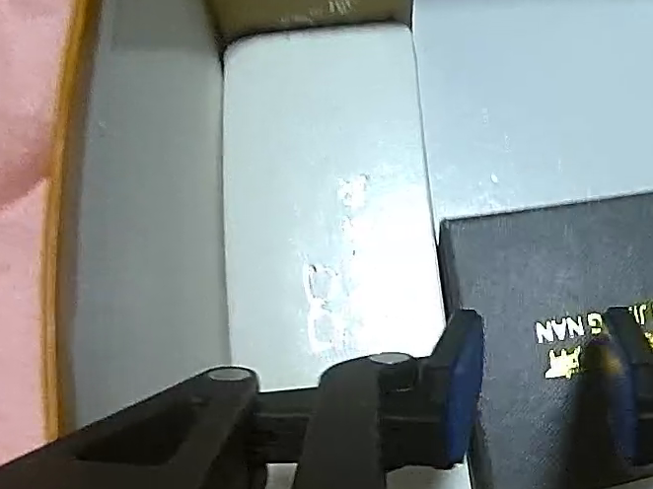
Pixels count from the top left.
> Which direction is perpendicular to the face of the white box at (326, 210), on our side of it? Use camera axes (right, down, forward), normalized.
[-0.17, -0.24, -0.96]
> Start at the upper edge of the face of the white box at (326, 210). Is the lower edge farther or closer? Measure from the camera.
closer
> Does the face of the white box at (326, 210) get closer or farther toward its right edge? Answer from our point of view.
closer
